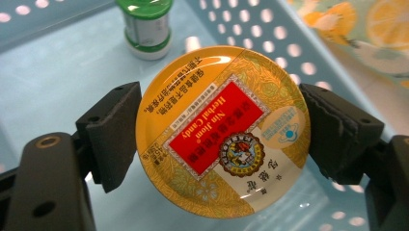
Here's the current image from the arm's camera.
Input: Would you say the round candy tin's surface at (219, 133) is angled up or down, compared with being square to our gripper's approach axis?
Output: Up
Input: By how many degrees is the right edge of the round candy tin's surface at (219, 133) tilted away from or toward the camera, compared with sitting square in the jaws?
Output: 1° toward
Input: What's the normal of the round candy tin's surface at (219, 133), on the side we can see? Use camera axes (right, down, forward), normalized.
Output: x=-0.02, y=0.04, z=-1.00
